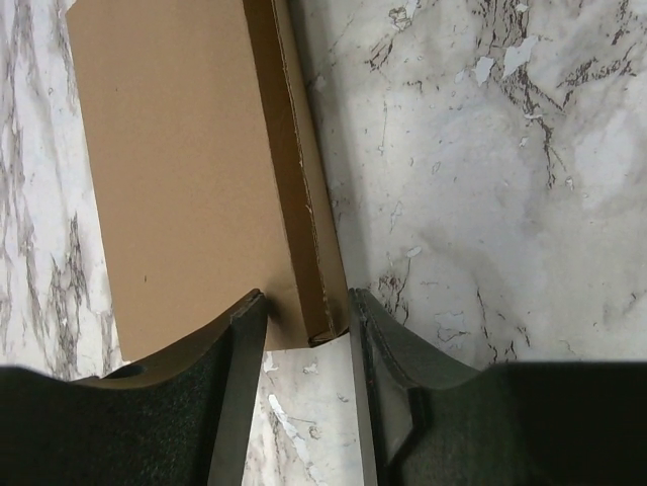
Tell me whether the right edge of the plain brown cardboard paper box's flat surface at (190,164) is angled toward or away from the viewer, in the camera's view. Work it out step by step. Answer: Normal (right, down, forward): x=-0.55, y=0.04, z=-0.83
Result: toward
